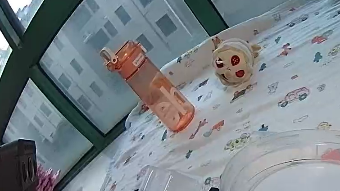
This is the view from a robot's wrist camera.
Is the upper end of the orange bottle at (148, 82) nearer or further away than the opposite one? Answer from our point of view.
nearer
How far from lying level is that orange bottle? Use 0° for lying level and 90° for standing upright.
88 deg
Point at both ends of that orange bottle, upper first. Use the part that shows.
(112, 38) and (187, 125)
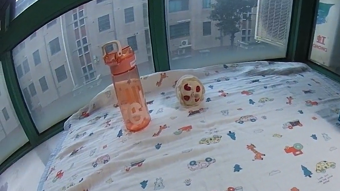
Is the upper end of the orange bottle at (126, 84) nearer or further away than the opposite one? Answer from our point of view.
nearer
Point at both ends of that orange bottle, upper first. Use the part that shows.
(115, 39) and (142, 129)
